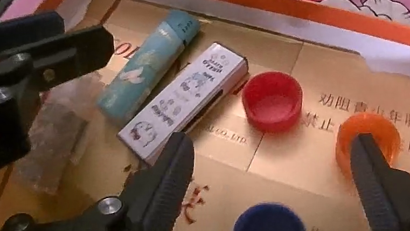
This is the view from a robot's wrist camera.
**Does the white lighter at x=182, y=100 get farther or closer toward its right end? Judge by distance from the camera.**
Farther.

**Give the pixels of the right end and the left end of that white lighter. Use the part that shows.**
x=238, y=51 and x=128, y=148

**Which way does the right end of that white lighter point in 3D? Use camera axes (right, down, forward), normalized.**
[0.72, -0.66, 0.21]

